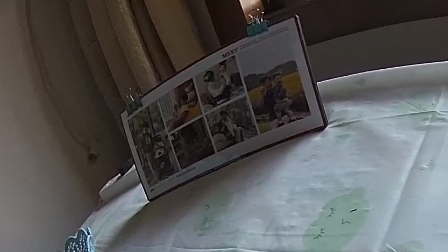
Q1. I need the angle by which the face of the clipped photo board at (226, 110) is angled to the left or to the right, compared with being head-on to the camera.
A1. 27 degrees left

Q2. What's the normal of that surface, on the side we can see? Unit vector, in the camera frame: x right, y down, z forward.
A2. x=-0.46, y=0.11, z=-0.88

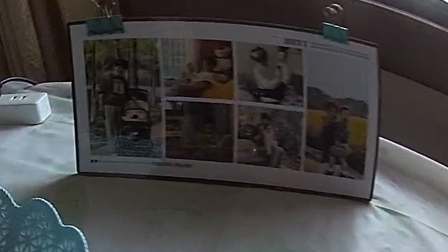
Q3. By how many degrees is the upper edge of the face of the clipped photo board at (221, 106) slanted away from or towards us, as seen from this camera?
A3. 2 degrees towards

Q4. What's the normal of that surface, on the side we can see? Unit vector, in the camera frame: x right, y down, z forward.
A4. x=0.10, y=0.09, z=-0.99

